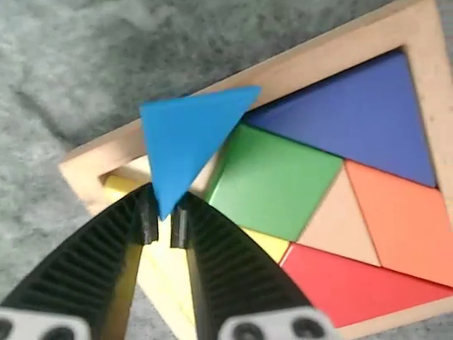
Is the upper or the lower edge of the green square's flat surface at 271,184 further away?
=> Lower.
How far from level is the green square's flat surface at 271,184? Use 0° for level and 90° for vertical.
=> 2 degrees.
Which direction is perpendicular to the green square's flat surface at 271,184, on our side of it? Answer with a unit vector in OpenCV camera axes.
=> [0.06, 0.51, -0.86]
